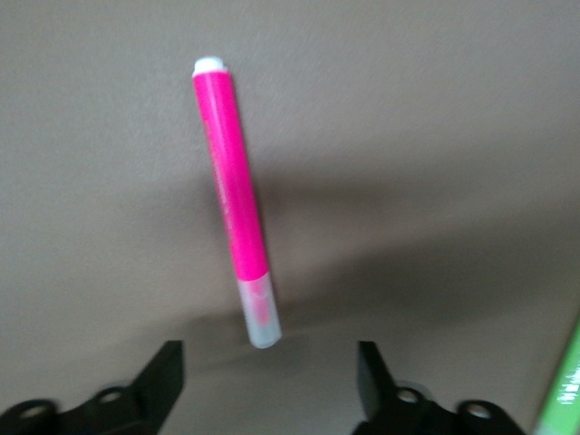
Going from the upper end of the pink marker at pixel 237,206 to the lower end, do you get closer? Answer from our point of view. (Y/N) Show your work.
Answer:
Ends: lower 267,347; upper 206,57
Axis, upper to lower (right, down, forward): (0.17, 0.96, 0.23)
Result: N
